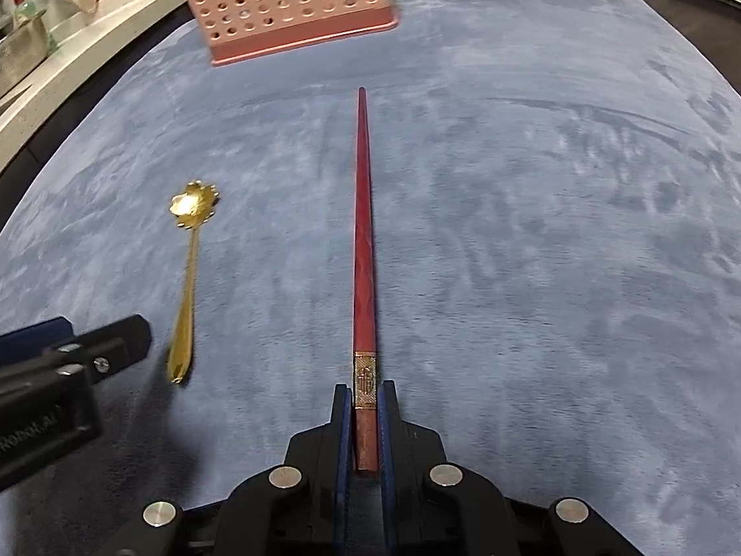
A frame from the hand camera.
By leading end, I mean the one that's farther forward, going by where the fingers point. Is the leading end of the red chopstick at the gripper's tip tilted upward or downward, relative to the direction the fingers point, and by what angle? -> up by 38 degrees
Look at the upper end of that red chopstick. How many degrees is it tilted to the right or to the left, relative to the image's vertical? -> left by 1 degree
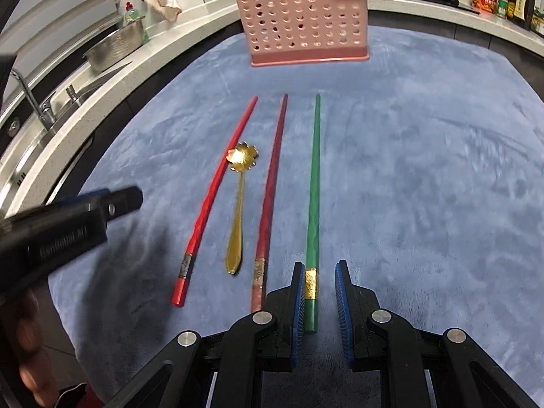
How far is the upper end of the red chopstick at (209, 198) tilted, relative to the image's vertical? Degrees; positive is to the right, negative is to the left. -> 21
